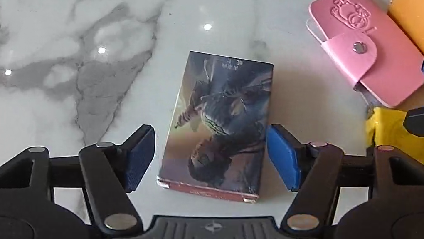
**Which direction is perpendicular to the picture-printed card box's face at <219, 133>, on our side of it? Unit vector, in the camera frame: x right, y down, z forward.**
(0.00, -0.37, -0.93)

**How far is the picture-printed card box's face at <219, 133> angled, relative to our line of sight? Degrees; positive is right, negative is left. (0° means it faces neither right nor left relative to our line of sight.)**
1

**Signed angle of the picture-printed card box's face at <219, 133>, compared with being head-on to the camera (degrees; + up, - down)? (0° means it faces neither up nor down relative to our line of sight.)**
19

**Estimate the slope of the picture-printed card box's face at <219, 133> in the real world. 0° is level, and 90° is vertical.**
0°

